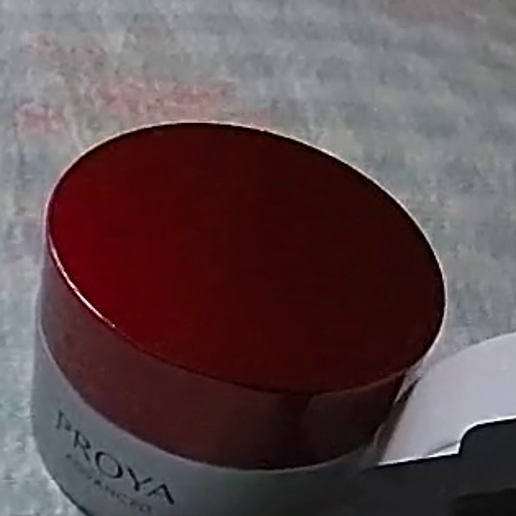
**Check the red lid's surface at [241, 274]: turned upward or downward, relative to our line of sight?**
Up.

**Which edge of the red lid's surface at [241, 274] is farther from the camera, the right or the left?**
Right.

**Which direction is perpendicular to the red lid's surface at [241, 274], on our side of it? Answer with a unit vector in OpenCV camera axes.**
(0.23, -0.65, -0.72)

